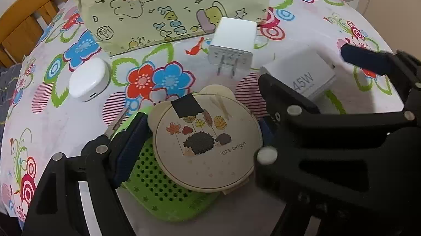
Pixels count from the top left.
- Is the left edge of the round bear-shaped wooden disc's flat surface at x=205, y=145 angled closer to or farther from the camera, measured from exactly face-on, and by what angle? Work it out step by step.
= Normal (right, down, forward): (0.07, -0.45, -0.89)
Result: closer by 3°
